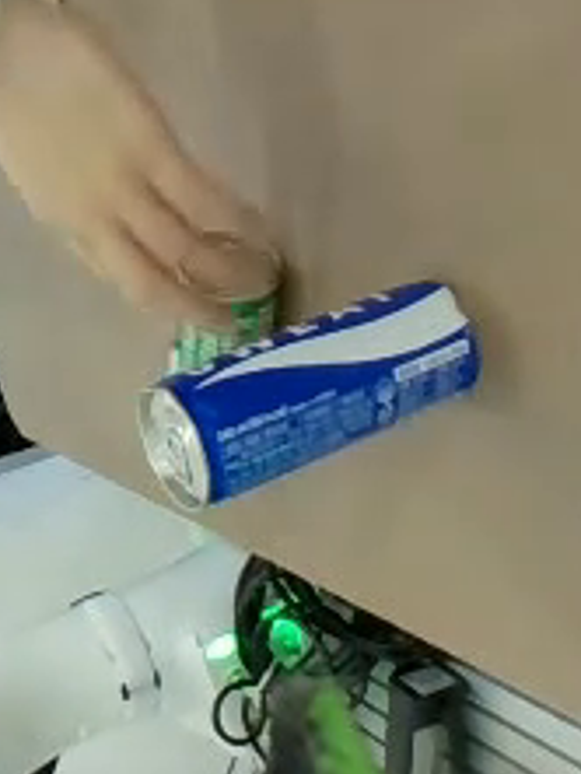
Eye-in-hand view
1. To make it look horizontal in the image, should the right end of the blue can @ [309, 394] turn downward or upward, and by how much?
Turn it 25 degrees downward.
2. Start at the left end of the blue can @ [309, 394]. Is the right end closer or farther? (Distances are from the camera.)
Farther.
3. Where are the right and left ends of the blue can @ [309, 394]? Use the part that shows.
[467, 320] and [151, 466]
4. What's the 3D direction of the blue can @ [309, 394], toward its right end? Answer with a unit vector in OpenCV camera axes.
(0.82, -0.37, 0.43)
